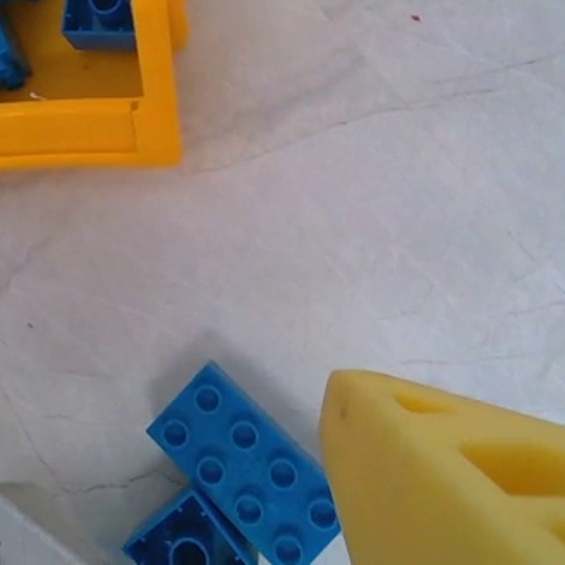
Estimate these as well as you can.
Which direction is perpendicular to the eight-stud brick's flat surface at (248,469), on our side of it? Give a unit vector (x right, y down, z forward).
(0.05, -0.05, -1.00)
